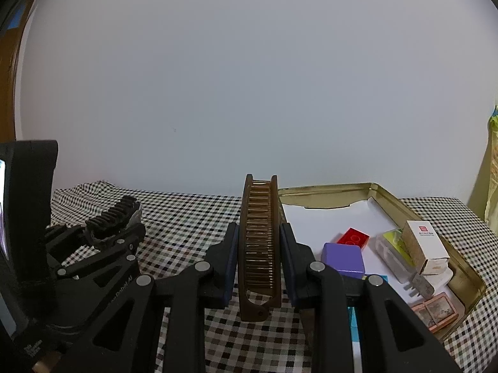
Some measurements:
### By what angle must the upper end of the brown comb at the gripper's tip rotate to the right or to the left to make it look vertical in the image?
turn it 1° right

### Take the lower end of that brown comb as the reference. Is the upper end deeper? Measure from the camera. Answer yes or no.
yes

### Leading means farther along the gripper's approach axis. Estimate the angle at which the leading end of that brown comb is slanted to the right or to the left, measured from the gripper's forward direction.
0°

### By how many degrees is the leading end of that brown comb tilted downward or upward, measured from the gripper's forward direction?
37° up

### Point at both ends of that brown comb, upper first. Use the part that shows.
259,174 and 261,321

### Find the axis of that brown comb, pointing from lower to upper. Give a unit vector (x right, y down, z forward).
(0.02, -0.81, 0.59)

